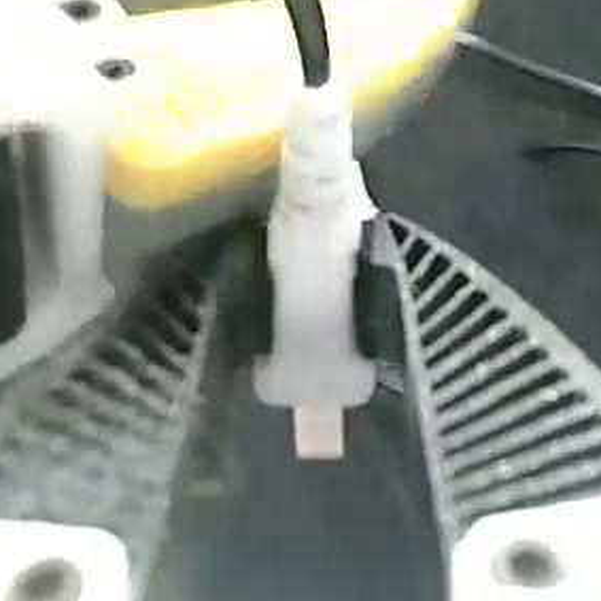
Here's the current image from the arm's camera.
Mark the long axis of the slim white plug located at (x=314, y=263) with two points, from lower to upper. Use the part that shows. (x=314, y=458) and (x=315, y=83)
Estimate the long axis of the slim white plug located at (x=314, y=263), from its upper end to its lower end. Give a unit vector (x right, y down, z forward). (0.01, 0.86, 0.51)
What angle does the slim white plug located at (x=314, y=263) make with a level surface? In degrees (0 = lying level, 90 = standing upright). 56°
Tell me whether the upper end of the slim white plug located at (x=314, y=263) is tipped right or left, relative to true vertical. right
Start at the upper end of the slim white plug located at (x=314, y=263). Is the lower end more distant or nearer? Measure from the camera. more distant
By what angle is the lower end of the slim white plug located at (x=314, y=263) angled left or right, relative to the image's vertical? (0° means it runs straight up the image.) 0°
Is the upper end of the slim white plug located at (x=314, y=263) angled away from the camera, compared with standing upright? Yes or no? yes
